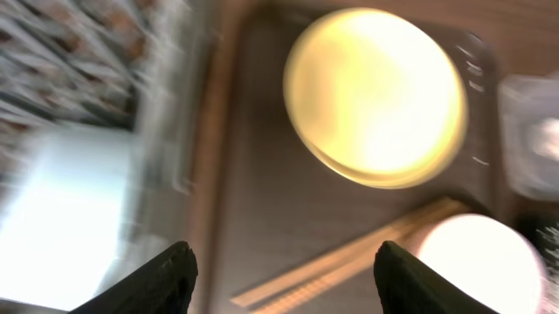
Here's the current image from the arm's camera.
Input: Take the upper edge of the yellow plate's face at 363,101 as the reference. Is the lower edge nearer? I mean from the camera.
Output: Yes
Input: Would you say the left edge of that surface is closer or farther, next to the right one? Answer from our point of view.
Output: Closer
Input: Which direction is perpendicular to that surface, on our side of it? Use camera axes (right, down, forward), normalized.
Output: (0.10, -0.17, -0.98)
